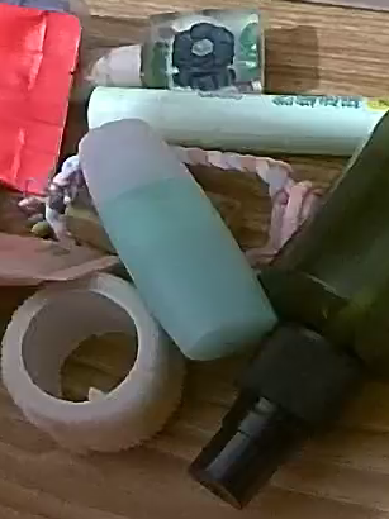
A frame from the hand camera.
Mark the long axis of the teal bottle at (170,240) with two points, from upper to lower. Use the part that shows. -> (106,124) and (237,354)
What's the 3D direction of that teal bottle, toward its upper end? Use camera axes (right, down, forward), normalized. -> x=-0.40, y=-0.69, z=0.60
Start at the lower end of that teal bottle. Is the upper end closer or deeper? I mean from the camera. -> Deeper
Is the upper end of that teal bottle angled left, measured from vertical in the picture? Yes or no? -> Yes
